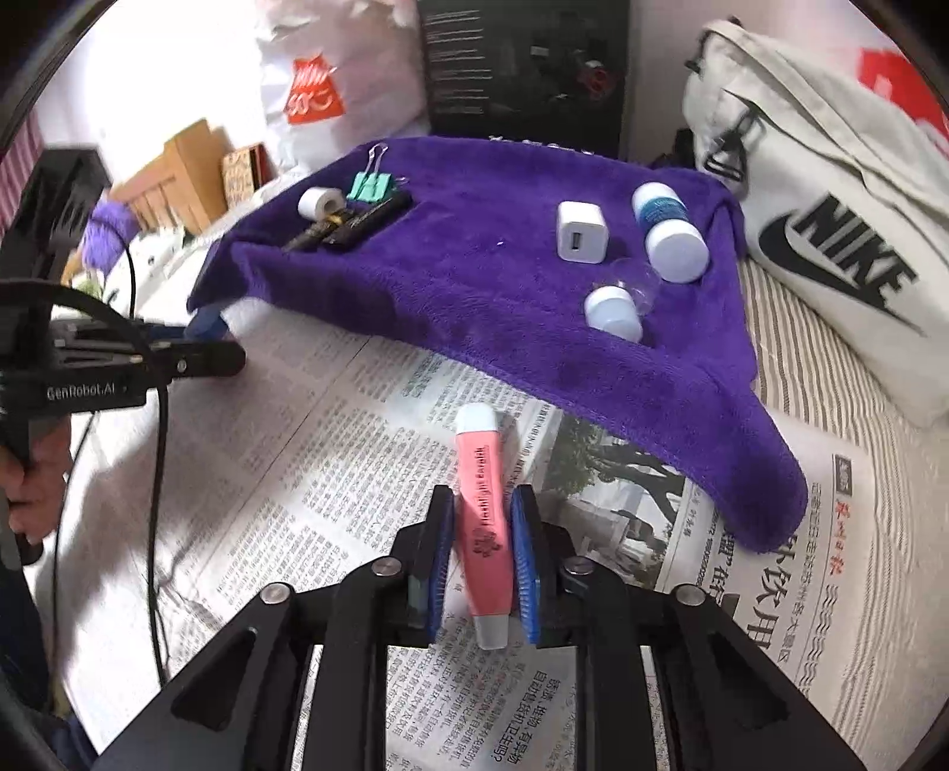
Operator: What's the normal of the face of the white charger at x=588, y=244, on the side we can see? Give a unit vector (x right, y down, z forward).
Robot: (-0.17, 0.75, -0.64)
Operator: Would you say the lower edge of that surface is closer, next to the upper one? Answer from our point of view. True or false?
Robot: False
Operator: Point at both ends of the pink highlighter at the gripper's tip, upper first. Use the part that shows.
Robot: x=475, y=403 and x=492, y=649
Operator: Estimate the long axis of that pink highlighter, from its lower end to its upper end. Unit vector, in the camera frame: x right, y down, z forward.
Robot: (-0.05, -0.85, 0.52)
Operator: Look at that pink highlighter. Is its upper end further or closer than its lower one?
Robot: Further
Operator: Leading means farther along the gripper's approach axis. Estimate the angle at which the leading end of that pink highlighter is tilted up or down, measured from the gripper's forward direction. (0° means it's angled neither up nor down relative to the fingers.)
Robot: Up by 47 degrees
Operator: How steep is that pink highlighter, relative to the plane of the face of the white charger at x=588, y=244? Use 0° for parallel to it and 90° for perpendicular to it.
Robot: 74 degrees
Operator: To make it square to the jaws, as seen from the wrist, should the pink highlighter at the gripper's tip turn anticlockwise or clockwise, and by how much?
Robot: Turn it clockwise by 5 degrees
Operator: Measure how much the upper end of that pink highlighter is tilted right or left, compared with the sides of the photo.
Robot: Left by 4 degrees
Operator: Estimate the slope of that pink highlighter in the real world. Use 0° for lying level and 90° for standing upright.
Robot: 6 degrees
